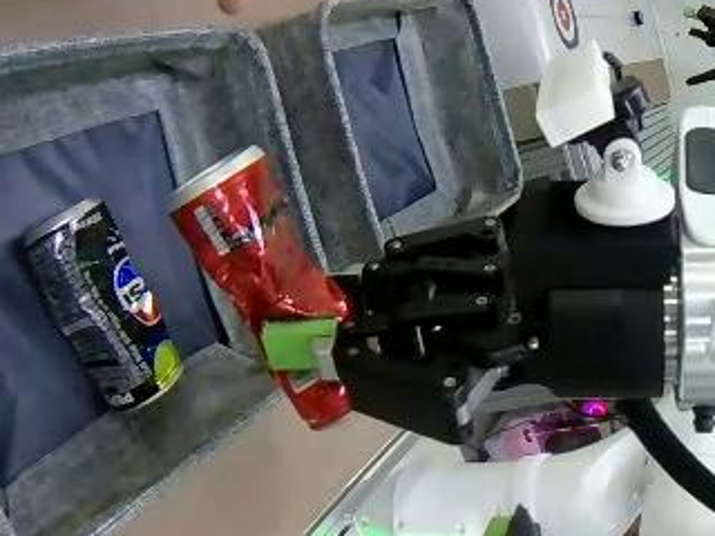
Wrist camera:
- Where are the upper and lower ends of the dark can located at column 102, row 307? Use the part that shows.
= column 57, row 210 and column 153, row 401
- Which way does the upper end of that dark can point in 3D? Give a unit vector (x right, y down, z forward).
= x=-0.39, y=-0.88, z=-0.28
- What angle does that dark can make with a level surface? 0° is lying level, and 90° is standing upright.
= 1 degree
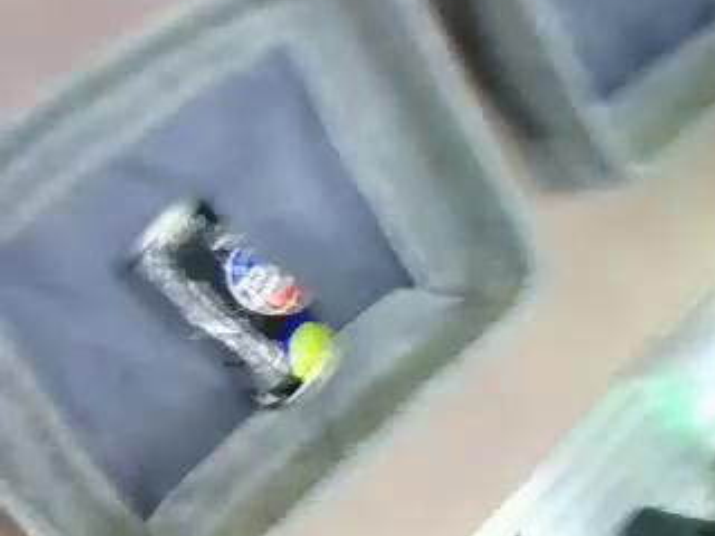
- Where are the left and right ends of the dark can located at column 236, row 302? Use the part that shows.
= column 155, row 220 and column 320, row 381
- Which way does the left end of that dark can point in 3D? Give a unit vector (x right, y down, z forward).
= x=-0.69, y=-0.69, z=-0.24
